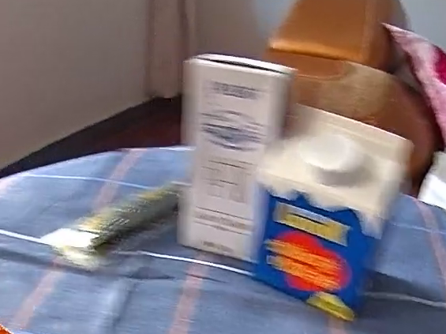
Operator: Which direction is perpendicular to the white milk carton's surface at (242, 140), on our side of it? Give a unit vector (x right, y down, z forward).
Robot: x=-0.33, y=0.31, z=-0.89
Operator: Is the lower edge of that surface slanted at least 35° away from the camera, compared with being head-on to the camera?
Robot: No.
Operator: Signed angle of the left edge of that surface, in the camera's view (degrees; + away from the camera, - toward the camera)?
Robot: 18
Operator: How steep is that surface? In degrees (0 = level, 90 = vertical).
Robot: 89°.
